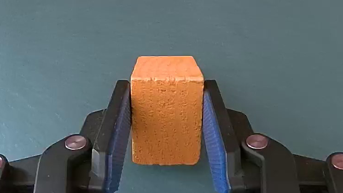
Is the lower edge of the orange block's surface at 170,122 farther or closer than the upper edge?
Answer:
Farther.
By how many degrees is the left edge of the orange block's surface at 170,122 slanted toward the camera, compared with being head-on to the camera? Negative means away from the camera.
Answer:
-1
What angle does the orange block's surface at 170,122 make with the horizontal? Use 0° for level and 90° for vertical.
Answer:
50 degrees.
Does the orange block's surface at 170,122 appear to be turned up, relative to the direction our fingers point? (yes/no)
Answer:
Yes.
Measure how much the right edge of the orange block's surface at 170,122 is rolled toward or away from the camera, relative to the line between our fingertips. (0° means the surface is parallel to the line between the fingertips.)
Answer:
Toward by 2 degrees.
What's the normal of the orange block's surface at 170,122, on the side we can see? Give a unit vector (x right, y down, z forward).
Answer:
[-0.01, 0.35, -0.94]
